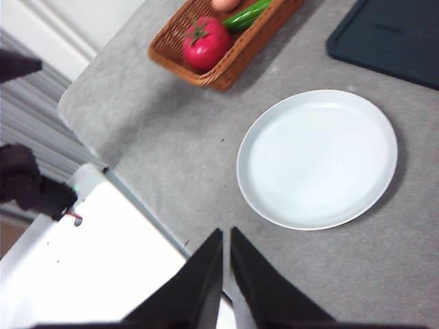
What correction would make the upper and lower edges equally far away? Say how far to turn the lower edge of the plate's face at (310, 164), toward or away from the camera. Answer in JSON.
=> {"turn": "away", "degrees": 26}
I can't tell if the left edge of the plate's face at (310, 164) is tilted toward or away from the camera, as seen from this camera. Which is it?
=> Away.
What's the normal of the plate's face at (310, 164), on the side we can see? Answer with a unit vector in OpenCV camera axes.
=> (-0.45, -0.42, -0.78)
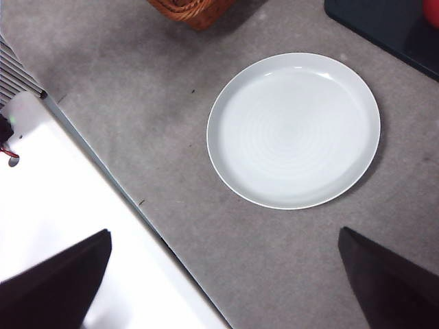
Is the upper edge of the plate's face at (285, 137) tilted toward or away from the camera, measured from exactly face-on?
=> Away.
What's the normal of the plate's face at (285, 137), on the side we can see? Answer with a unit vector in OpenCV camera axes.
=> (-0.27, -0.30, -0.91)
